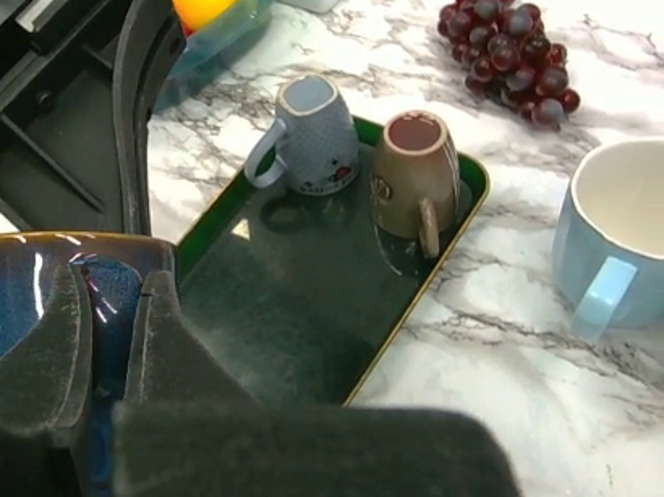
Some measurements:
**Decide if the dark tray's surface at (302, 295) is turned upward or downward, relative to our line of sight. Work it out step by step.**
Normal (right, down, forward): [-0.08, -0.53, -0.85]
Result: Upward.

